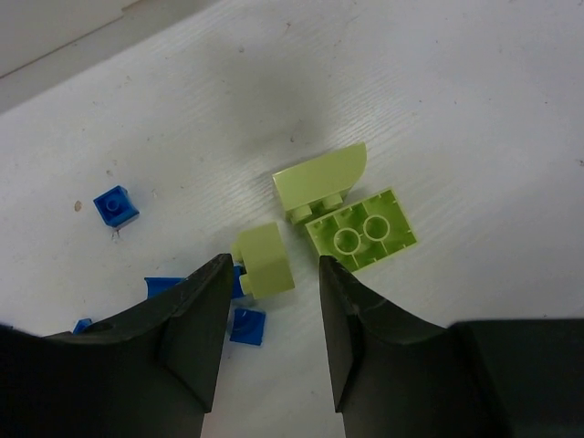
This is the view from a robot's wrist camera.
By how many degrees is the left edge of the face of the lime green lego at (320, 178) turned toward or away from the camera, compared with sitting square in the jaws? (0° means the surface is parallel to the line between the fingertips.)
toward by 2 deg

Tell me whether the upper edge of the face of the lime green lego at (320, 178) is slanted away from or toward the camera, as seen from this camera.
away

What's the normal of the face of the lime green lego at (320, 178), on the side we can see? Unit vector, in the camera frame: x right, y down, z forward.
x=0.03, y=-0.17, z=-0.98

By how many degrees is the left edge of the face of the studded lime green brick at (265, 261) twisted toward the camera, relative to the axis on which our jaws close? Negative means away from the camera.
-1

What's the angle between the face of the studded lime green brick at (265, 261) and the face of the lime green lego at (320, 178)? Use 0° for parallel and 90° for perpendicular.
3 deg

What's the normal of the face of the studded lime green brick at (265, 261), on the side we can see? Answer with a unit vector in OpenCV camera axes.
x=-0.02, y=-0.16, z=-0.99

